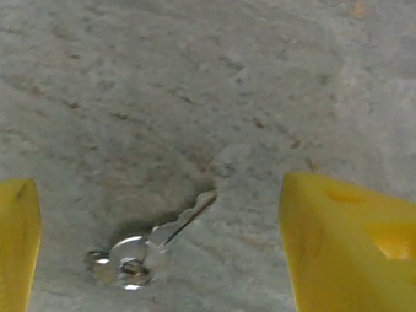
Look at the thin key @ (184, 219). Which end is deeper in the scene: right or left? The left end
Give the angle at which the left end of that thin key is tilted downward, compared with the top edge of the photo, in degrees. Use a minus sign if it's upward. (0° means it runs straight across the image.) 40
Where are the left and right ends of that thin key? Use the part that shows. (151, 246) and (216, 192)
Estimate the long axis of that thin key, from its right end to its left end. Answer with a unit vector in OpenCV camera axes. (-0.73, 0.61, 0.30)
